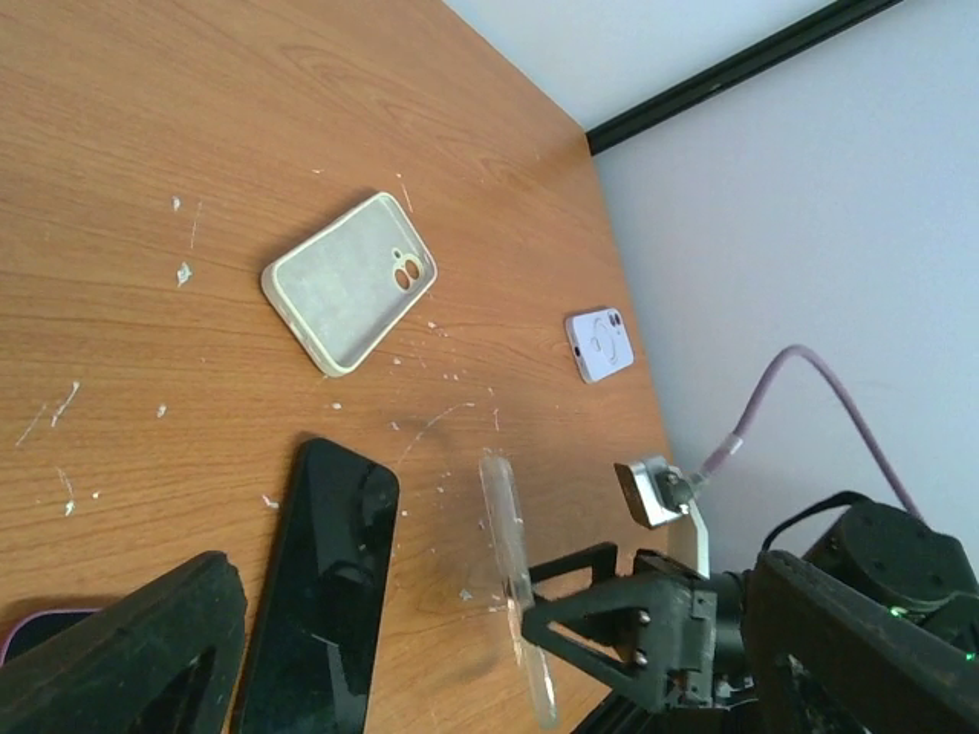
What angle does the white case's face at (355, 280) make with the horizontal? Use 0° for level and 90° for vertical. 2 degrees
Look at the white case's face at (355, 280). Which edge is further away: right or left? right
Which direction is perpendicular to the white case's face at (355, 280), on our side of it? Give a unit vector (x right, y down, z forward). x=0.83, y=-0.26, z=-0.50
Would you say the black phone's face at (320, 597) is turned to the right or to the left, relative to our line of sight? right
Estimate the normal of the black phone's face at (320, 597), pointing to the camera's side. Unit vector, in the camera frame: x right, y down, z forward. x=0.79, y=-0.26, z=-0.55
